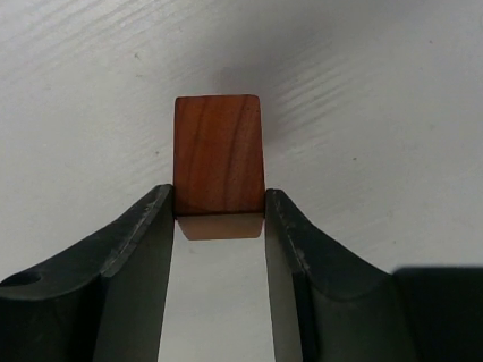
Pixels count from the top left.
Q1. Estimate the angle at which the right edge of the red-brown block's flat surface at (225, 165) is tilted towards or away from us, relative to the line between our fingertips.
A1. away by 2 degrees

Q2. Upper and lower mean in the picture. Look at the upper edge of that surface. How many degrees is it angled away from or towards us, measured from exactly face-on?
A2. away by 9 degrees

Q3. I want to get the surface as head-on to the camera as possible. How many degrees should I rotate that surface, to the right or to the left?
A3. 0 degrees

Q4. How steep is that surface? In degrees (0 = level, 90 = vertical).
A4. 34 degrees

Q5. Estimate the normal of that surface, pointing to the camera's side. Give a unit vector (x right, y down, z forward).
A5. [0.04, -0.12, -0.99]

